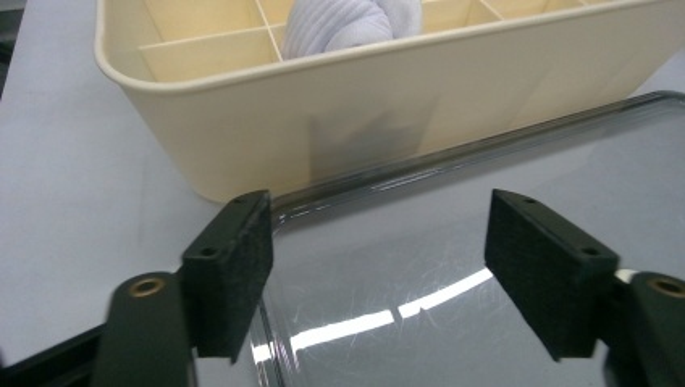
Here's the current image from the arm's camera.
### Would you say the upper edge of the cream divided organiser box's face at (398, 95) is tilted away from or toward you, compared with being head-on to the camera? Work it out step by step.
Normal (right, down, forward): x=0.34, y=0.82, z=-0.46
Result: toward me

